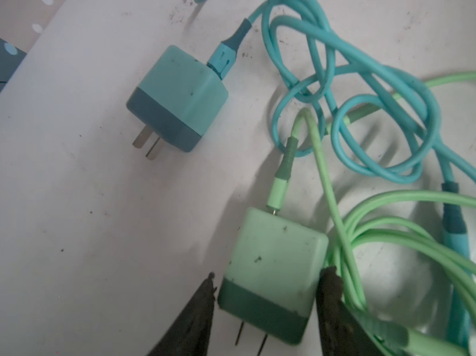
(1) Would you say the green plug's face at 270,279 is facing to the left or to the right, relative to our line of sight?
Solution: left
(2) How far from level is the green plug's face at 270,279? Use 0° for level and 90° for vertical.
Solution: 3 degrees
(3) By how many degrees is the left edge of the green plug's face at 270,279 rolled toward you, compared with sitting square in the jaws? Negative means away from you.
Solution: -12
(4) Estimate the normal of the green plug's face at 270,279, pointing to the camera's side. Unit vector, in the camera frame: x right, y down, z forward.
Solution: (-0.31, -0.18, -0.93)
